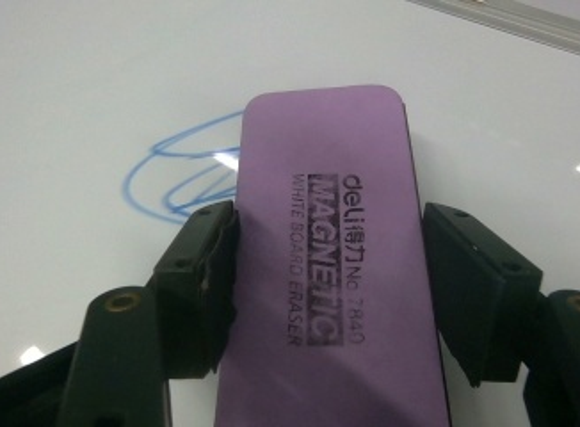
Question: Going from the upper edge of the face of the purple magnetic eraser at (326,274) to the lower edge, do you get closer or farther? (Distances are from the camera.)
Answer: Closer.

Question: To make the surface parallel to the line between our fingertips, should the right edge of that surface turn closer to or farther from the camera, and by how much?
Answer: Turn it 7° farther from the camera.

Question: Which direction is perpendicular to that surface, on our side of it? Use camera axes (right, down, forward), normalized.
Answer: x=-0.12, y=-0.40, z=-0.91

